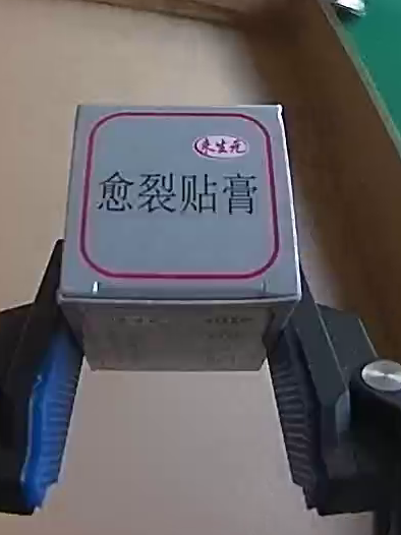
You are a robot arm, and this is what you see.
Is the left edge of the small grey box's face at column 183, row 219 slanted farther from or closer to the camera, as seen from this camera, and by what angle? Closer by 1°.
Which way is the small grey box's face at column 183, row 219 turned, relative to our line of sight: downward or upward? Up.
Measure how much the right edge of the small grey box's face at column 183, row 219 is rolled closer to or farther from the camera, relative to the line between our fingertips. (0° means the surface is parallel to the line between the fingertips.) Closer by 1°.
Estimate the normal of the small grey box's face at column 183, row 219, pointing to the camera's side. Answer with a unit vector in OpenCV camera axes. [0.04, -0.29, -0.96]
